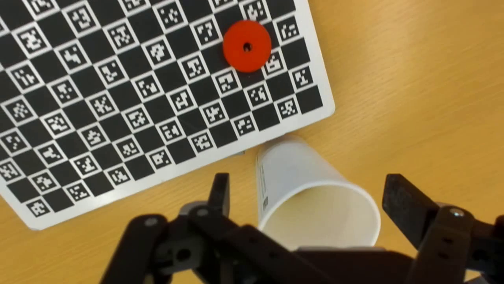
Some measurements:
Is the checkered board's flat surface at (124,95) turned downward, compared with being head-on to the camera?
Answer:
yes
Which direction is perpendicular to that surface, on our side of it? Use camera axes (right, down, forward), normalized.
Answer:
[0.10, 0.35, -0.93]
